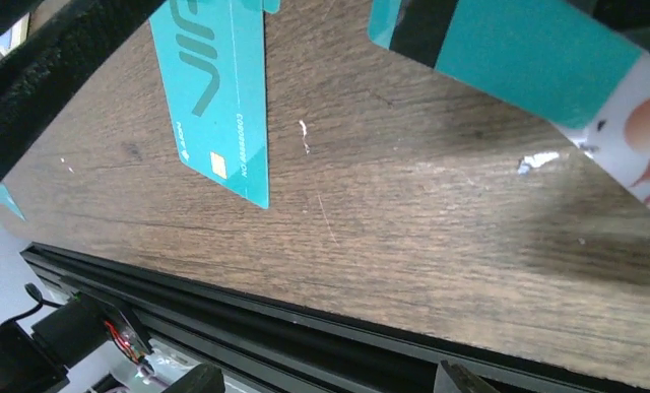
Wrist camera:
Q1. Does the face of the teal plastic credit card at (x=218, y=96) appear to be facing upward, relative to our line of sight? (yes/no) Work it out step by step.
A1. Normal (right, down, forward): x=-0.58, y=0.48, z=-0.66
Result: no

